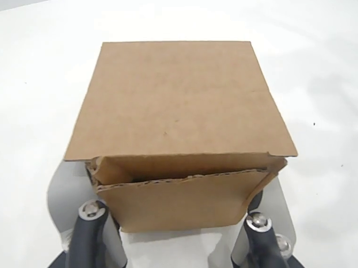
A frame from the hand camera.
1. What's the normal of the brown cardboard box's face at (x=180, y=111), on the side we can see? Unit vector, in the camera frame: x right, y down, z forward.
x=0.02, y=-0.67, z=-0.75
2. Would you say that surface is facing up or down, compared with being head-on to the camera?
up
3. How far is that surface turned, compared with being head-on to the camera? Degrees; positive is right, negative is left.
2
